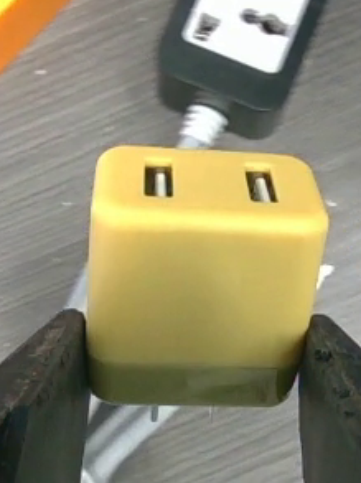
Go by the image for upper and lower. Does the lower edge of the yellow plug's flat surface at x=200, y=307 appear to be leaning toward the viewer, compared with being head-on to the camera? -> No.
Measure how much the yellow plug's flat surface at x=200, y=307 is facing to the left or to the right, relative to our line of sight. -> 5° right.
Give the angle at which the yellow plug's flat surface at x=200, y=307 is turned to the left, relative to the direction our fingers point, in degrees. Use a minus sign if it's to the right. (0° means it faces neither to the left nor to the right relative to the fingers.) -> -5
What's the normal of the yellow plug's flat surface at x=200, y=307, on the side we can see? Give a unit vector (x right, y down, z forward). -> x=0.05, y=0.51, z=-0.86
